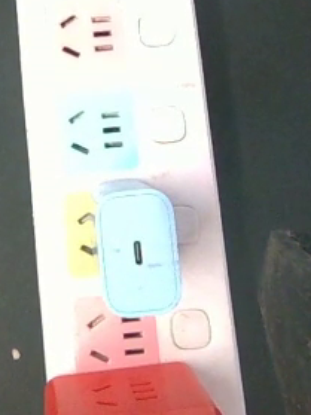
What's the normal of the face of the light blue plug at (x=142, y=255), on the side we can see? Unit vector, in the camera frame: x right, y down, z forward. [0.20, 0.12, -0.97]
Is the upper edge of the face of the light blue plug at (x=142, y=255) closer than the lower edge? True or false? true
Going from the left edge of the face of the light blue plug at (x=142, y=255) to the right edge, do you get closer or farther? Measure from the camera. farther
